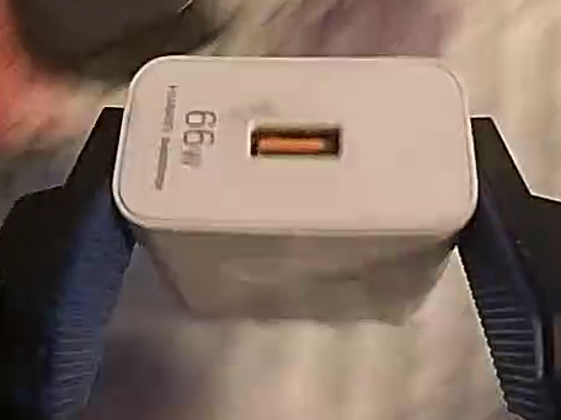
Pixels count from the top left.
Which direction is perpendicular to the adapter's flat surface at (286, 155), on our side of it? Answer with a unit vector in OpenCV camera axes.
[-0.06, -0.37, -0.93]
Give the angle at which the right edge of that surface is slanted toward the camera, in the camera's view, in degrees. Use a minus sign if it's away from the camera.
3
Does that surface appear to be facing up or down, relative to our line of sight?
up
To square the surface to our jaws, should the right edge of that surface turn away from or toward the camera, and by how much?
turn it 2 degrees away from the camera
